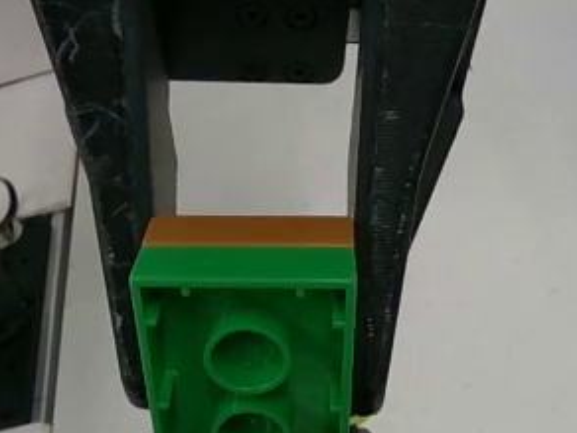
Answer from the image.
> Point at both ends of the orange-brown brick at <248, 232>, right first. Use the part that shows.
<352, 233> and <143, 231>
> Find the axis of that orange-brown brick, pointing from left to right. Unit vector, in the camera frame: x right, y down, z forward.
[1.00, 0.01, 0.02]
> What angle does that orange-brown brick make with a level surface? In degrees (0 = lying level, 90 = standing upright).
18°
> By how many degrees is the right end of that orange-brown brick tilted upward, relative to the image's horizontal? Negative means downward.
-1
